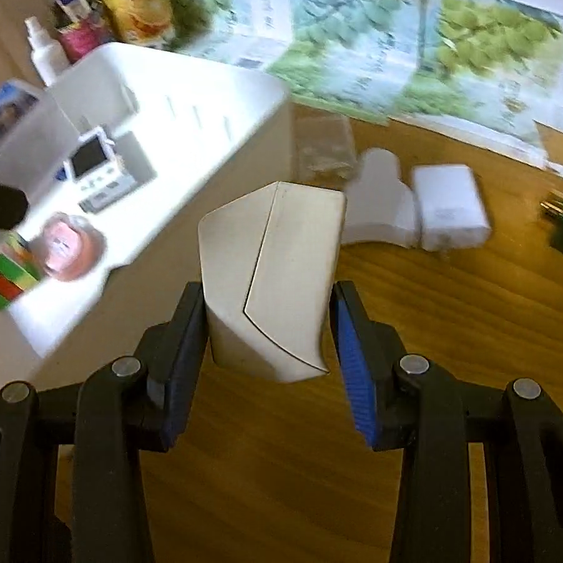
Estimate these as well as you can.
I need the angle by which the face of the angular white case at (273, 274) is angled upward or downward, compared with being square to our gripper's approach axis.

39 degrees up

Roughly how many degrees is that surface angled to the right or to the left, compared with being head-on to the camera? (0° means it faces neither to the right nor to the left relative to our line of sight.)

3 degrees left

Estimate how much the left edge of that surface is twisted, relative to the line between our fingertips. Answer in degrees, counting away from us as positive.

4

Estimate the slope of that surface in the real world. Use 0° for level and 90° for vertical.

16 degrees

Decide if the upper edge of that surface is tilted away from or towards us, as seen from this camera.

away

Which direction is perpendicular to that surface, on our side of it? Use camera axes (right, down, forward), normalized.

(-0.03, -0.18, -0.98)

